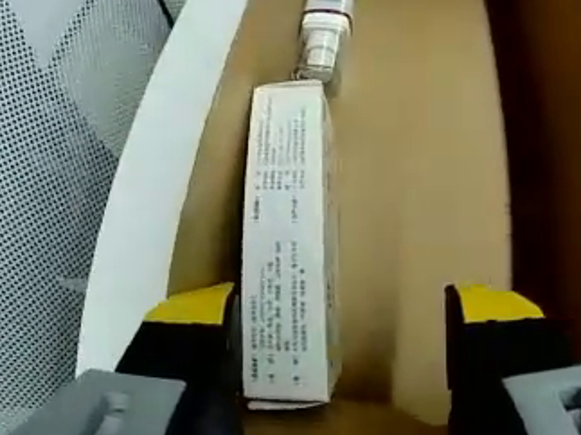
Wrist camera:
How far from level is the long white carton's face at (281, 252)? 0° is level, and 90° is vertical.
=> 1 degree.
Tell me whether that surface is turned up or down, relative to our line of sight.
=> Up.
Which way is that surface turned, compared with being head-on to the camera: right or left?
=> Left.
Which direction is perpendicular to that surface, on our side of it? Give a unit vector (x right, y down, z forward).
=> [-0.17, -0.25, -0.95]
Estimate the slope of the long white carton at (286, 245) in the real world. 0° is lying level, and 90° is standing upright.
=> 1 degree.
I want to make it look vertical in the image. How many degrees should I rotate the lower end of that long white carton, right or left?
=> Turn it left by 1 degree.
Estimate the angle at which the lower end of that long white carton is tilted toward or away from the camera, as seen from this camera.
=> Toward the camera by 12 degrees.
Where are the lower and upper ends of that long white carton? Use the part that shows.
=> (292, 408) and (287, 80)
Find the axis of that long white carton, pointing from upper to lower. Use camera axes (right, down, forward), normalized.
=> [0.00, 0.97, -0.25]
